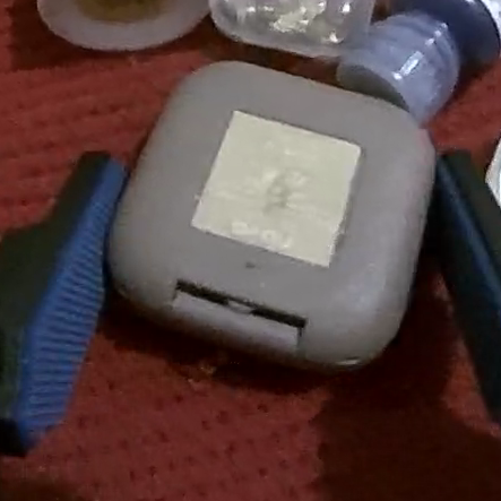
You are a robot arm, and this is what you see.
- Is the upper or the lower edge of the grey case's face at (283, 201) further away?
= Upper
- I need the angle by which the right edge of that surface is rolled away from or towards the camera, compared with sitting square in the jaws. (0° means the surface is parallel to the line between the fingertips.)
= 1° away
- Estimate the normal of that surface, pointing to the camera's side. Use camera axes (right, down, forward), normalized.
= [-0.01, -0.33, -0.94]
